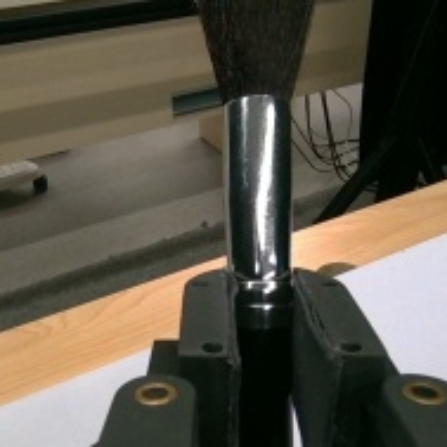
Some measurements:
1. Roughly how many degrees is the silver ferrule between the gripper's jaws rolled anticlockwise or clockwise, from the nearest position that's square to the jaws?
2 degrees anticlockwise
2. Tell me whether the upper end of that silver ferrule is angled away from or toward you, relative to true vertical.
away
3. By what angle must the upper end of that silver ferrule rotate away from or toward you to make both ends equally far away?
turn it 8 degrees toward me
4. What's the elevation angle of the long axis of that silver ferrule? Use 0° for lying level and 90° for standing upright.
55 degrees
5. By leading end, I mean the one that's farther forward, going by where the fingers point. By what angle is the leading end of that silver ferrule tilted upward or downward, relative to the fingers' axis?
73 degrees up
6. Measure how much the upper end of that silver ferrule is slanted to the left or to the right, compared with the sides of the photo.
1 degree left
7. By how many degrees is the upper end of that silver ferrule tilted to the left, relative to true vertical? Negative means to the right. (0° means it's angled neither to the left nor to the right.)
0
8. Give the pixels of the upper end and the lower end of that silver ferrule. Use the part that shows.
(256,95) and (262,327)
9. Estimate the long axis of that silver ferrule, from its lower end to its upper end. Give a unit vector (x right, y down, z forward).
[-0.03, -0.99, 0.11]
